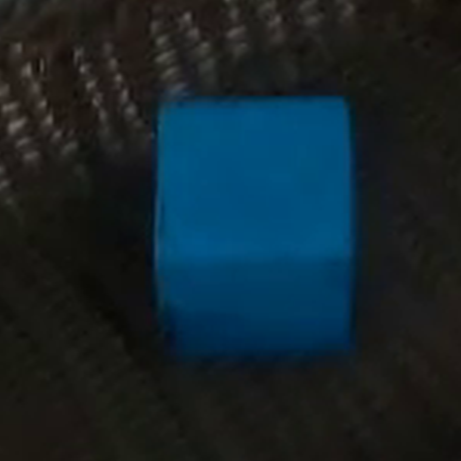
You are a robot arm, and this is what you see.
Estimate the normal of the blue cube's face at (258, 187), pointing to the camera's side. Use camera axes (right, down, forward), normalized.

(-0.03, -0.53, -0.85)

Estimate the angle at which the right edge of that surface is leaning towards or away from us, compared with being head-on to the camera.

towards by 1 degree

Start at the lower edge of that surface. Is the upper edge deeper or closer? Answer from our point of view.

deeper

